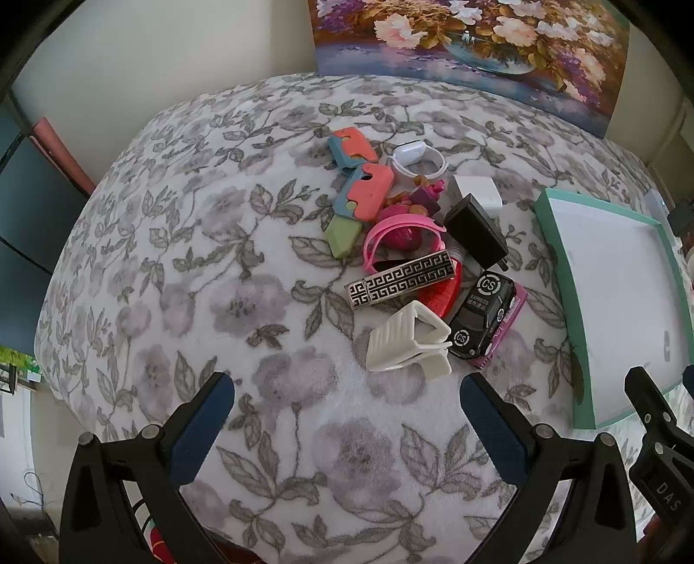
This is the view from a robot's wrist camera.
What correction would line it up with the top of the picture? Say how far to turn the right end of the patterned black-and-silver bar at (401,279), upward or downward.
Turn it down by 20 deg.
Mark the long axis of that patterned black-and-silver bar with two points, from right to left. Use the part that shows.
(453,261) and (348,298)
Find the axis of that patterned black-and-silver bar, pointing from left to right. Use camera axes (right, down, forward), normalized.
(0.89, -0.34, -0.31)
